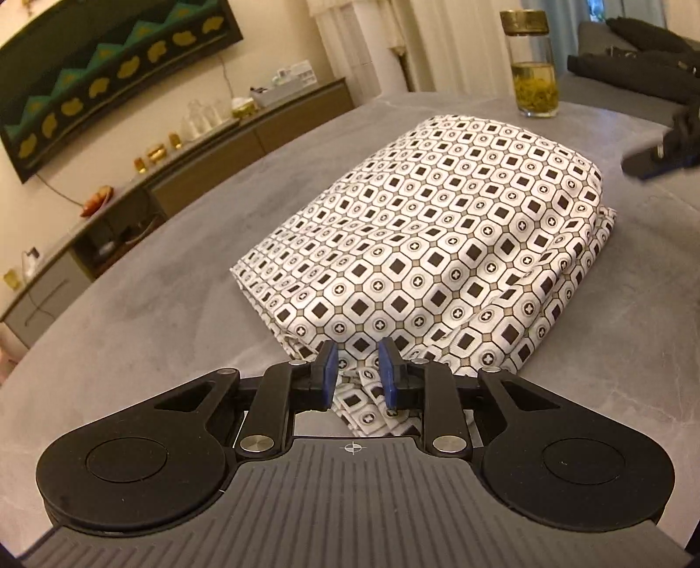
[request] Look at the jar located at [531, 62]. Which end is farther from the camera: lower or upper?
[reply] The lower end.
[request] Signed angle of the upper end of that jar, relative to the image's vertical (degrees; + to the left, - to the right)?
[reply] 9
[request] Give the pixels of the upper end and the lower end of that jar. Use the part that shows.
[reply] [521, 9] and [537, 117]
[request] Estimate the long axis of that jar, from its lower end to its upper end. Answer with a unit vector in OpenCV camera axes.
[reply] [-0.32, -0.68, -0.66]
